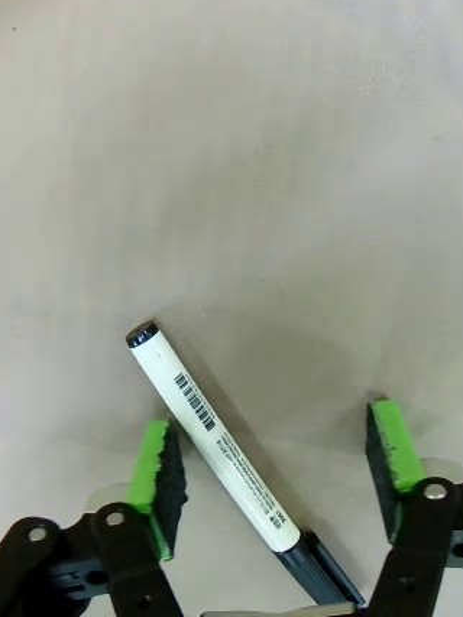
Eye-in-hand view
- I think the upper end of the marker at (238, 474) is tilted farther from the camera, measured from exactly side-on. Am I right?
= No
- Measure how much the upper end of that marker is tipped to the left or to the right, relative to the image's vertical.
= To the left by 37 degrees
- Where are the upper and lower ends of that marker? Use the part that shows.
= (134, 329) and (349, 613)
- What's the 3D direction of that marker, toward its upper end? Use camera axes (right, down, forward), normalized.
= (-0.53, -0.82, -0.21)
